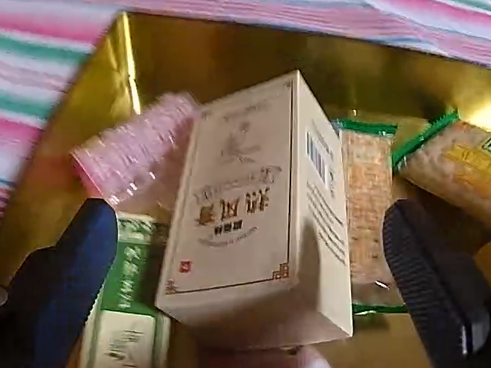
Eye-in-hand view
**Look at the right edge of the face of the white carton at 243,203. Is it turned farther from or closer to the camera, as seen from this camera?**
Closer

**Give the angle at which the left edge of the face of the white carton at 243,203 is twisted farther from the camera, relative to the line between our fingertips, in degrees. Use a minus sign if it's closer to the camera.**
29

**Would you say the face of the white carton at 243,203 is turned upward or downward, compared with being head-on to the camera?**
Up

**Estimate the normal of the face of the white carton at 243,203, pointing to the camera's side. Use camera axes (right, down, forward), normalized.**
x=-0.47, y=-0.55, z=-0.69

